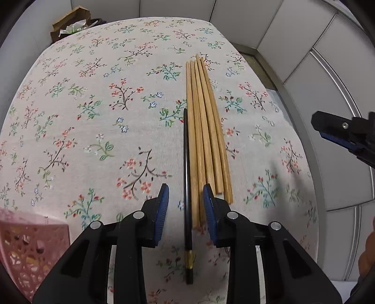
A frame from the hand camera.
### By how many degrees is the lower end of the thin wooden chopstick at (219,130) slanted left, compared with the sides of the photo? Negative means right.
-11

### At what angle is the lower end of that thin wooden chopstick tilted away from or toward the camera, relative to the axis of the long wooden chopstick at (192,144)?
0 degrees

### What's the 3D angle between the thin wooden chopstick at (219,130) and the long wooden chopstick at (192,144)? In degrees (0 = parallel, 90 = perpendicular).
2 degrees

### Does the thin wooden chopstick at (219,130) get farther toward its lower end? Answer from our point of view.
No

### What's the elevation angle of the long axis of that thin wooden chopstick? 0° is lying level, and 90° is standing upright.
2 degrees

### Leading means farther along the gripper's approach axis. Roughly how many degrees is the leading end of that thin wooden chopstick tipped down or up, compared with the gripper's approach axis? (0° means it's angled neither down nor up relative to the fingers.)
Up by 53 degrees

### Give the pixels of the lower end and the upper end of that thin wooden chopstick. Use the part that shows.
(229,204) and (201,57)

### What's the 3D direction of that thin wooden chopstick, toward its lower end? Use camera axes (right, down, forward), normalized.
x=0.06, y=0.92, z=-0.38

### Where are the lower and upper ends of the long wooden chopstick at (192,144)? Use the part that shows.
(196,228) and (187,61)

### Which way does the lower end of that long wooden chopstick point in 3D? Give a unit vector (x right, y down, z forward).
x=0.03, y=0.93, z=-0.38

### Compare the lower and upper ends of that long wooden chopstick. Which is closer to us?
Lower

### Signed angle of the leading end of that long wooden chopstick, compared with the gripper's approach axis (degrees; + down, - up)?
-53

